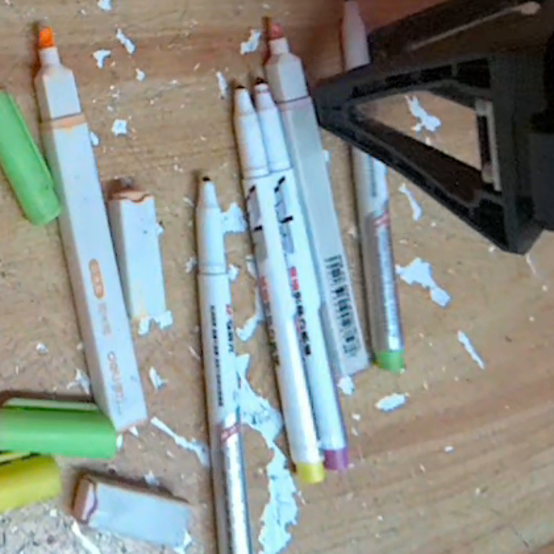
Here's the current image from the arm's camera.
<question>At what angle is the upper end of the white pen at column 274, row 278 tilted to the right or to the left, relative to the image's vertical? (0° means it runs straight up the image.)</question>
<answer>left by 10°</answer>
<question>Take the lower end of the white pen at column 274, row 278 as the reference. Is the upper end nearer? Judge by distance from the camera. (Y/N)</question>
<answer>Y</answer>
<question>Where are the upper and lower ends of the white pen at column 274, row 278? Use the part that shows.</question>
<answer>column 240, row 88 and column 310, row 483</answer>
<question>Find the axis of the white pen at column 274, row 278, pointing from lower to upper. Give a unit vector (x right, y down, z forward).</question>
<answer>[-0.16, -0.98, -0.16]</answer>
